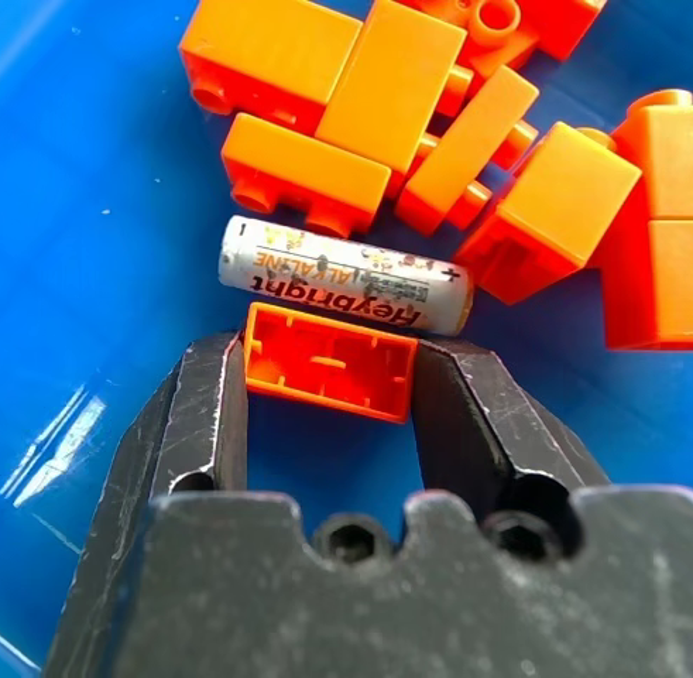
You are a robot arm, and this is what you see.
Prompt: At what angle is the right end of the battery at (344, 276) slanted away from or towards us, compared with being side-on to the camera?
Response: away from us by 2 degrees

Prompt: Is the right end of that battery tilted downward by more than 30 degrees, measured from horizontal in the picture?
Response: no

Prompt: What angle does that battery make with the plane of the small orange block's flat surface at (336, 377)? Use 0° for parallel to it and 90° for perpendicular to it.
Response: 2 degrees

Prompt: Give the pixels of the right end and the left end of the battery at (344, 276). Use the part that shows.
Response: (470, 306) and (221, 248)

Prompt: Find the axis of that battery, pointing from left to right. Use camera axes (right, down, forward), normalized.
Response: x=0.97, y=0.23, z=0.06

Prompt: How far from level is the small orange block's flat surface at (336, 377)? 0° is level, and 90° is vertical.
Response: 6 degrees

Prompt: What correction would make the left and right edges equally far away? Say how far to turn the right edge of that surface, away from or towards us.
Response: turn it towards us by 5 degrees

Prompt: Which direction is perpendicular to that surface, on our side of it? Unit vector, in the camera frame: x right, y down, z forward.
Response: x=0.11, y=-0.03, z=-0.99

